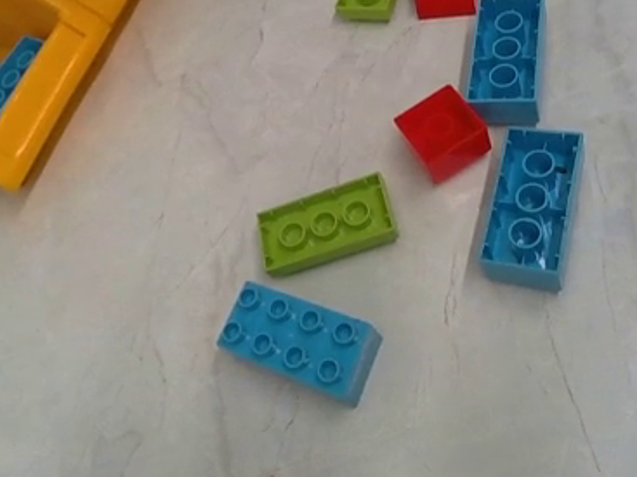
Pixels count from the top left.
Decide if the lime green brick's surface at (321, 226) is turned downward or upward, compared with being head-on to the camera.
up
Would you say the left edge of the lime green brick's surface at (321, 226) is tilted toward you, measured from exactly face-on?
no
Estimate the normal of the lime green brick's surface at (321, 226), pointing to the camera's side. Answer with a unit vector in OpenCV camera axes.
x=-0.33, y=-0.40, z=-0.85
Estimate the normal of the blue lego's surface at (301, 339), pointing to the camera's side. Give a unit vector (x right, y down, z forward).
x=-0.34, y=-0.40, z=-0.85
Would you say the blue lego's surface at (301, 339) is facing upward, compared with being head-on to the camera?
yes
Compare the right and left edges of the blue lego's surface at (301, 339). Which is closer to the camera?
right
